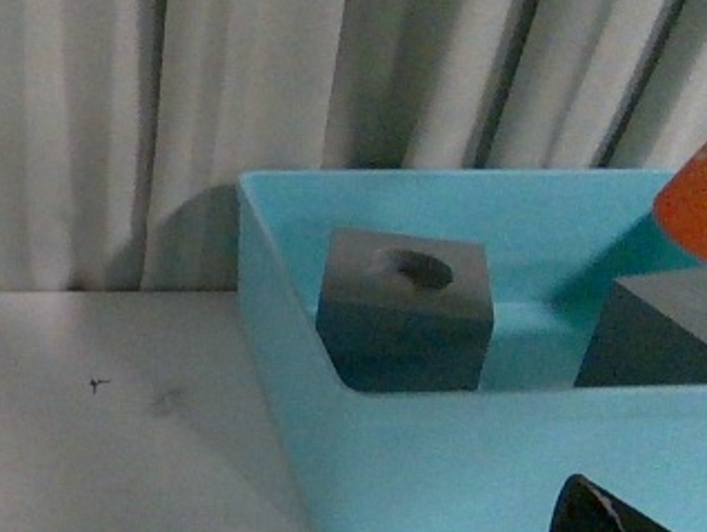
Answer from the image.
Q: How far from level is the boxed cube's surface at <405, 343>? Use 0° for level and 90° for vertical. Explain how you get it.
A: Normal (right, down, forward): (-0.08, 0.42, -0.90)
Up: (0.16, -0.87, -0.48)
Result: 87°
